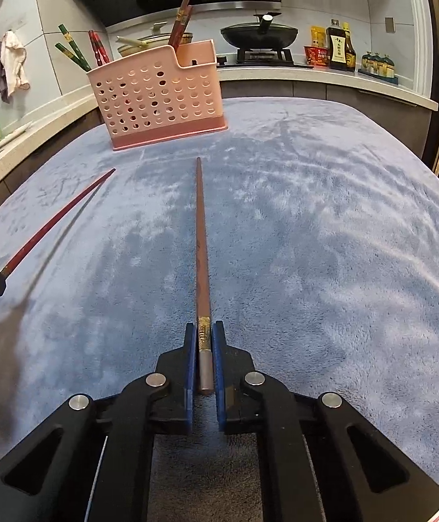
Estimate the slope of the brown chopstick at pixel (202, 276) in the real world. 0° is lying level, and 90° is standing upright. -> 2°
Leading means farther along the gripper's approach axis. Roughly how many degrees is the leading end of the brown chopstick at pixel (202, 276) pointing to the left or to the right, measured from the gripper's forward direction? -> 2° to the left
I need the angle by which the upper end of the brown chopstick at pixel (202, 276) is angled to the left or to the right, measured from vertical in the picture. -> 2° to the left
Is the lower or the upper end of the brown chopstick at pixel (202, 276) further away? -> the upper end
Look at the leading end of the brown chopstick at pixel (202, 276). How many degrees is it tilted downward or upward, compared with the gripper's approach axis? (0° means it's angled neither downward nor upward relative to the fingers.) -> 33° upward
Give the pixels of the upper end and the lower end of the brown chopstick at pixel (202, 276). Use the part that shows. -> (198, 157) and (206, 394)
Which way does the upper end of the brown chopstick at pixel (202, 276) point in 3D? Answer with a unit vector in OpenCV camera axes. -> x=-0.07, y=-0.72, z=0.69
